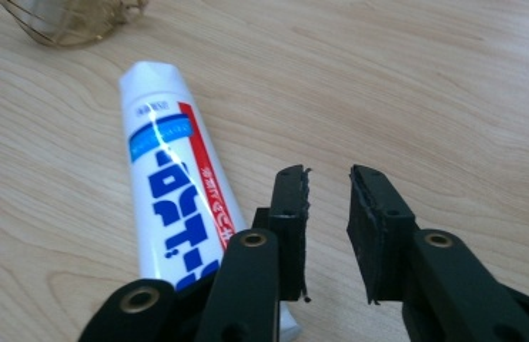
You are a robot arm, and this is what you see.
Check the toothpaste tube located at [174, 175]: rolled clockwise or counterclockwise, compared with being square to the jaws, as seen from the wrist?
Counterclockwise.
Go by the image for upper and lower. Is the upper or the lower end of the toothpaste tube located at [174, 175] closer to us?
Lower.
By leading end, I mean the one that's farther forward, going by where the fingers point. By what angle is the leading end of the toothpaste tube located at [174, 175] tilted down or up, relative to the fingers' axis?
51 degrees up.
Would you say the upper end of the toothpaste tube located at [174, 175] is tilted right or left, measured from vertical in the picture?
Left.
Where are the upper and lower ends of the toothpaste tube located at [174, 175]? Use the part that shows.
[150, 61] and [198, 283]
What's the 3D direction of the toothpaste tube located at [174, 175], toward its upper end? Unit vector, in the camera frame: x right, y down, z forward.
x=-0.29, y=-0.88, z=0.38
